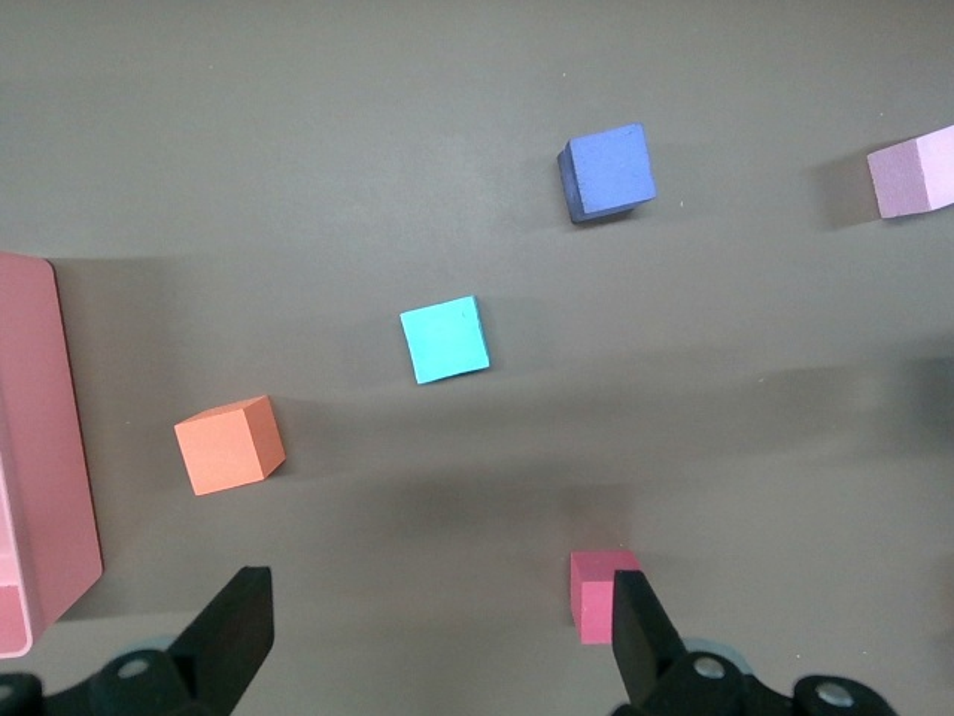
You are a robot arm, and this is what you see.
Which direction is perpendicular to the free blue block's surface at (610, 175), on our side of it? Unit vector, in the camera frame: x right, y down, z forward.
x=-0.02, y=0.12, z=-0.99

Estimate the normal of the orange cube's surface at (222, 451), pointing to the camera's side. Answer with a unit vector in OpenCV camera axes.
x=0.05, y=0.11, z=-0.99

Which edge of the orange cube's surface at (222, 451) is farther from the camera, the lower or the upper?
lower

